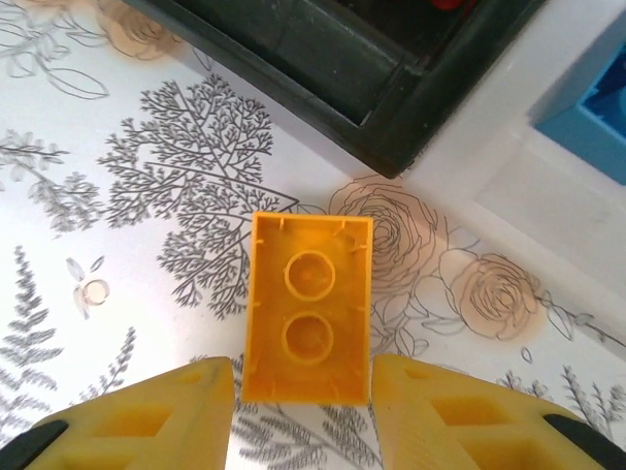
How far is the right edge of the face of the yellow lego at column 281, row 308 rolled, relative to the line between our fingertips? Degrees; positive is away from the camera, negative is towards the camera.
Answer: 2
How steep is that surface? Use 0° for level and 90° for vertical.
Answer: 2 degrees
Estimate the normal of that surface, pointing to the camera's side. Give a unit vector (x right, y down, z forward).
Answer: (0.07, -0.14, -0.99)
